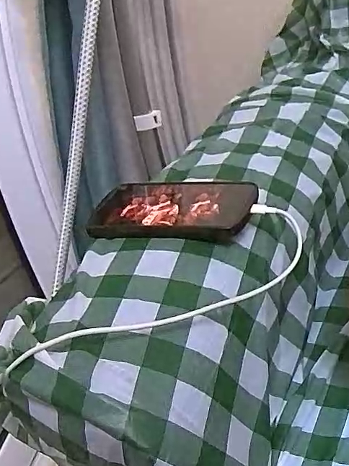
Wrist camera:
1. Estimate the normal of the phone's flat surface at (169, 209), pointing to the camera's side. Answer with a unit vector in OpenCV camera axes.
(-0.21, -0.82, -0.53)
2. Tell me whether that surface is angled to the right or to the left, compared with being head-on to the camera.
left
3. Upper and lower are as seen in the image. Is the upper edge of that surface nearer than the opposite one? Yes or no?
no
